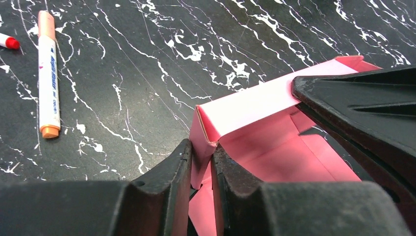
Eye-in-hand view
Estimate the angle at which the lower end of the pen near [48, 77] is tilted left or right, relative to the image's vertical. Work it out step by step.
Ends: lower [49, 138]; upper [46, 11]
Result: right by 2°
